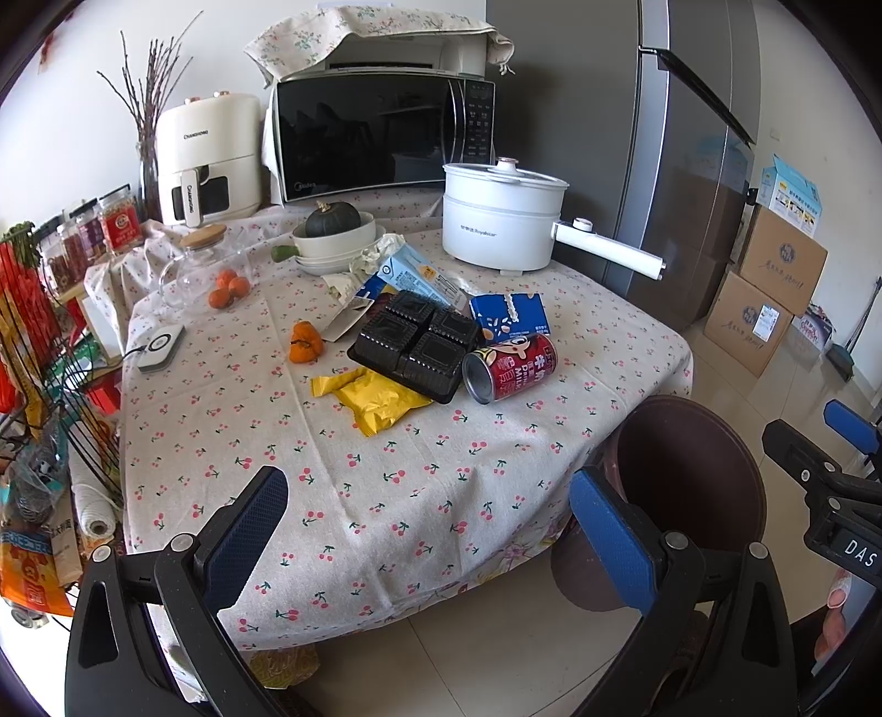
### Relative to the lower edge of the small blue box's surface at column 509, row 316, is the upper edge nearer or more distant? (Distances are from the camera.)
More distant.

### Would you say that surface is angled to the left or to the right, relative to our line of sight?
Right.

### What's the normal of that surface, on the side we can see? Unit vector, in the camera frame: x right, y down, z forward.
[0.24, -0.26, -0.93]

